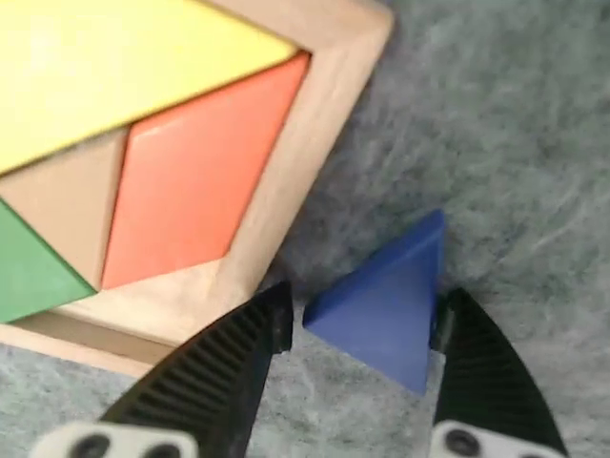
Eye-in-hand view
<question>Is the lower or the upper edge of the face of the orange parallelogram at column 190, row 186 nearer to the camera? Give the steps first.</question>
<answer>Normal (right, down, forward): [-0.06, 0.65, -0.75]
Result: the upper edge</answer>
